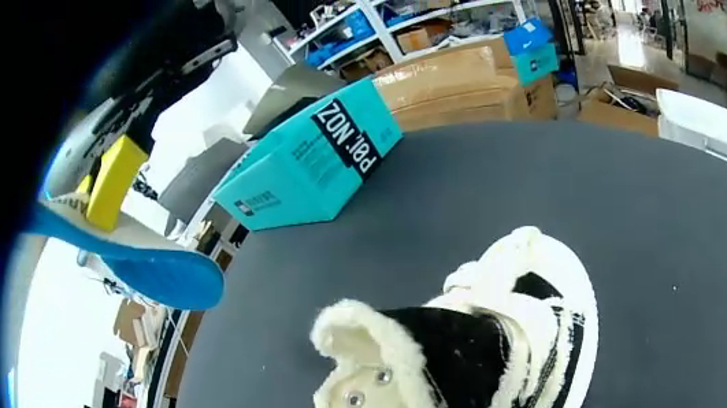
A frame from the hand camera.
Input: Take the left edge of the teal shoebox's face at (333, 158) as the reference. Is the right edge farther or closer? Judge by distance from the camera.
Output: Farther.
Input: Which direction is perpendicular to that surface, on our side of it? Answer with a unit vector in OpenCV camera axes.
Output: (0.67, -0.02, -0.74)
